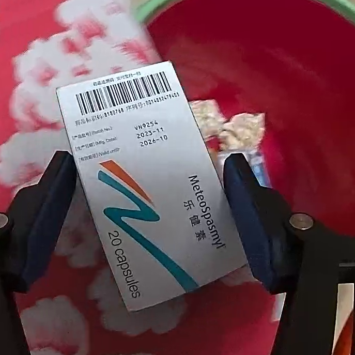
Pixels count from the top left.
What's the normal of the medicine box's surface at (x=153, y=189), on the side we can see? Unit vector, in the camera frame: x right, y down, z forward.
[0.20, -0.15, -0.97]
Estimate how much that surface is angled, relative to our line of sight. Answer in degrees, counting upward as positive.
7
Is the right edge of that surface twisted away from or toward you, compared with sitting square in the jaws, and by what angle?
6° away
